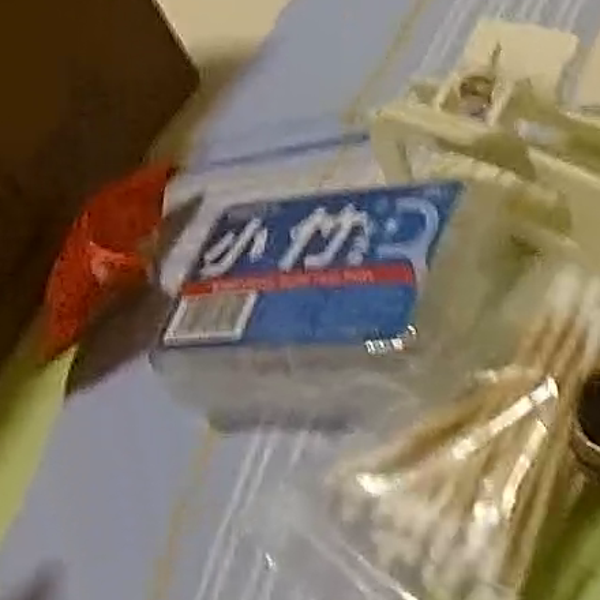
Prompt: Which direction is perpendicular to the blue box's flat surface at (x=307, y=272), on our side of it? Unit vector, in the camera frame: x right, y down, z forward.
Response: [-0.48, -0.61, -0.63]

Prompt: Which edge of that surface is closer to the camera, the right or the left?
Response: the right edge

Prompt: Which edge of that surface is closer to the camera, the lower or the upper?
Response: the lower edge

